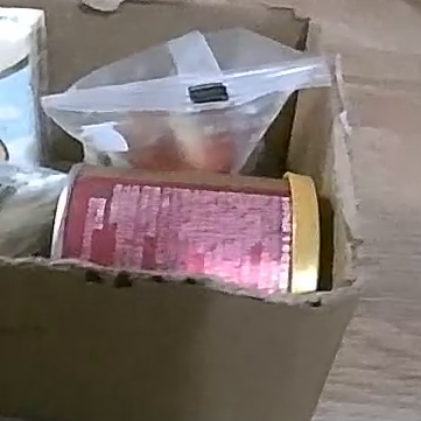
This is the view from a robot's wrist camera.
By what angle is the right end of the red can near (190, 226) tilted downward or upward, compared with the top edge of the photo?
7 degrees downward.
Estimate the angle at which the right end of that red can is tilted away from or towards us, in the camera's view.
2 degrees towards us.
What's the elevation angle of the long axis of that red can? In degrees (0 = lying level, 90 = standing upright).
1 degree.
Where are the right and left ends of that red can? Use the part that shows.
(323, 244) and (57, 210)
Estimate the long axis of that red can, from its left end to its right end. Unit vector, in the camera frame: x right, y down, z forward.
(0.99, 0.12, -0.02)
